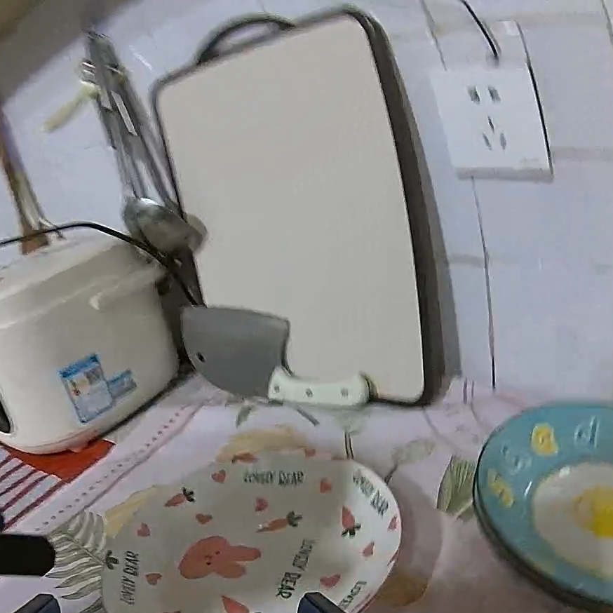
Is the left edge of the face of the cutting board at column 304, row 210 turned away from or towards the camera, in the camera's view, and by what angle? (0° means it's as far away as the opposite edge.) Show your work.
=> Normal (right, down, forward): [-0.56, 0.22, -0.80]
Result: Away by 34°.
